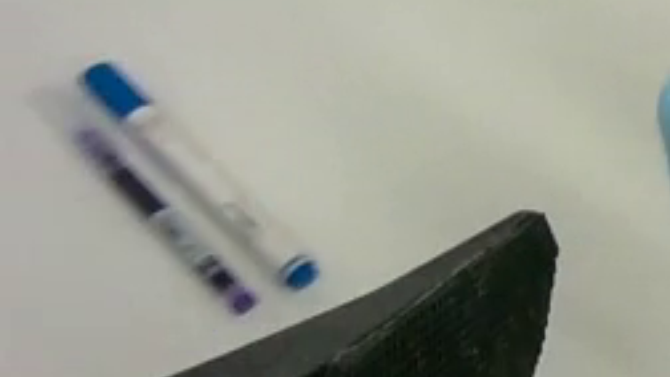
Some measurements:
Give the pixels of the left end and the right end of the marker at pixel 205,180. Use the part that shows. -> 90,68 and 311,283
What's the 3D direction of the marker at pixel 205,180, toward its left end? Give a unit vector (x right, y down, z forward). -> [-0.63, -0.67, 0.38]
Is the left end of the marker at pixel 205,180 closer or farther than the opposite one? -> Farther.
